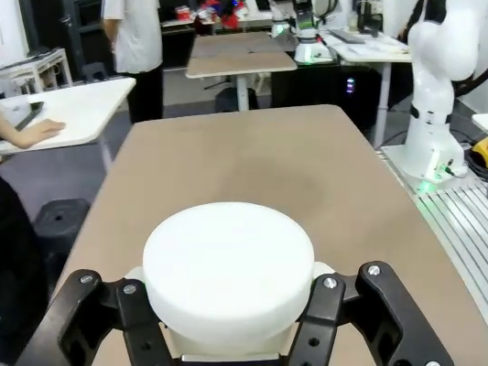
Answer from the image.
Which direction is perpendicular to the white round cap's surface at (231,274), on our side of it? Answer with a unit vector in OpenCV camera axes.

[-0.01, -0.82, -0.57]

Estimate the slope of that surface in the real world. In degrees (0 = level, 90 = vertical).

4 deg

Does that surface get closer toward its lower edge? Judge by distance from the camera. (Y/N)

Y

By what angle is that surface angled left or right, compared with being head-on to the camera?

2 deg left

